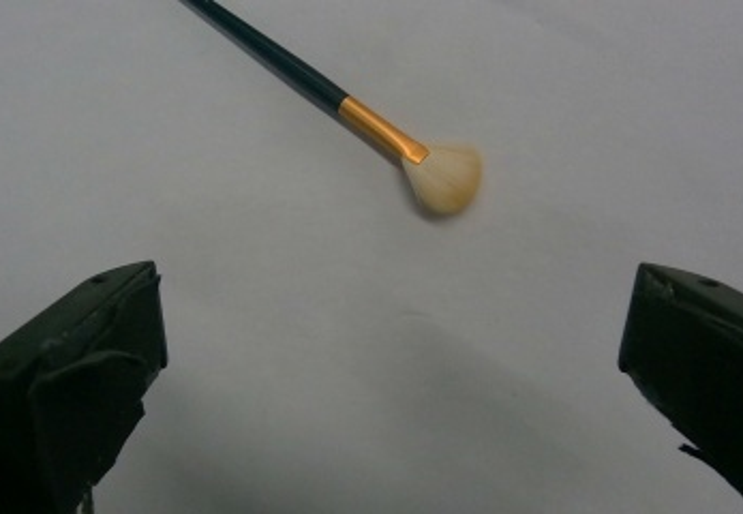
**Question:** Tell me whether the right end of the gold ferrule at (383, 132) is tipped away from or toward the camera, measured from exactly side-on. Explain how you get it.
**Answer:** Ends: right (424, 159); left (341, 104)
Axis, left to right (right, down, forward): (0.79, 0.59, -0.17)
Result: Toward.

